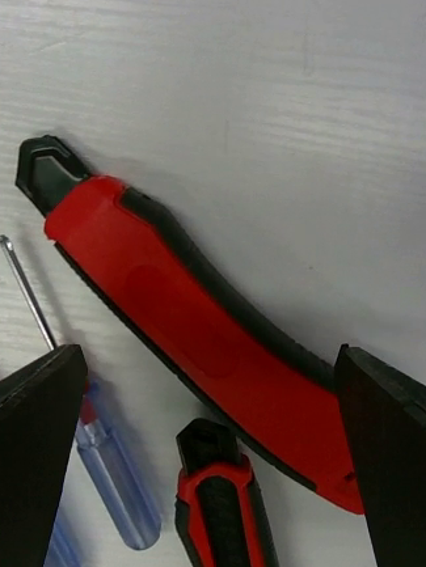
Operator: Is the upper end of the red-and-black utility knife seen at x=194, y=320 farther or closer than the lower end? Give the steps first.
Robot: Ends: upper x=23, y=142; lower x=371, y=502
Axis, lower to upper (right, down, forward): [-0.67, -0.72, -0.18]
Result: closer
